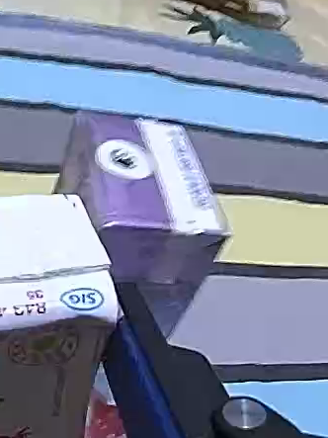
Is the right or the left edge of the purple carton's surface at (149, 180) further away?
the right edge
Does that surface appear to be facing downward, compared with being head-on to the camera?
no
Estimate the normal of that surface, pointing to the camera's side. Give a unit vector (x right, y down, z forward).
x=0.35, y=-0.68, z=-0.64
